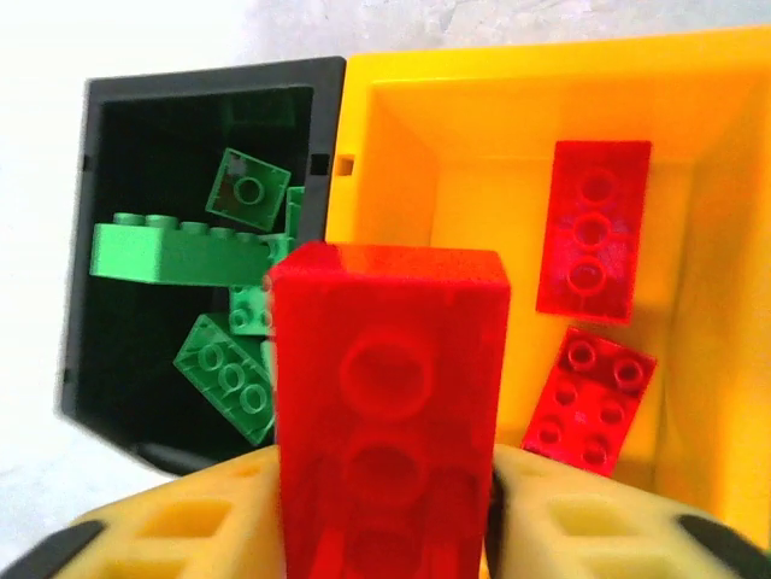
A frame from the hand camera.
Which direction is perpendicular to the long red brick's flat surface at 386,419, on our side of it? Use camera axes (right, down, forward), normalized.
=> (-0.04, 0.30, -0.95)
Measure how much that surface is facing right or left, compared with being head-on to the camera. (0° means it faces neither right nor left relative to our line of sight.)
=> 2 degrees left.
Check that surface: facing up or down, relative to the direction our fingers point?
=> Up.
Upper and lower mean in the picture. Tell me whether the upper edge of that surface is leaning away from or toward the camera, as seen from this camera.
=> Toward the camera.
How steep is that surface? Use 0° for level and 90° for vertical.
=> 27 degrees.
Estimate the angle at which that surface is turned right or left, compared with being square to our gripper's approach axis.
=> 2 degrees left.
